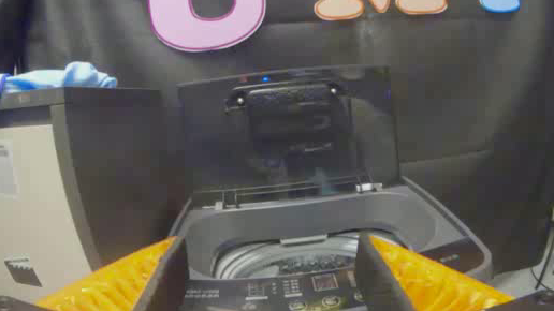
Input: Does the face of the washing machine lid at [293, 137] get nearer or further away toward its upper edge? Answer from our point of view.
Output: Nearer
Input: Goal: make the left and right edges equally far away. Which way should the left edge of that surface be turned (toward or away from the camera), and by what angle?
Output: Turn it 3 deg away from the camera
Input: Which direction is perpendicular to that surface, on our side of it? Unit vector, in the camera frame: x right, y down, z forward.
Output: [0.00, 0.26, -0.97]
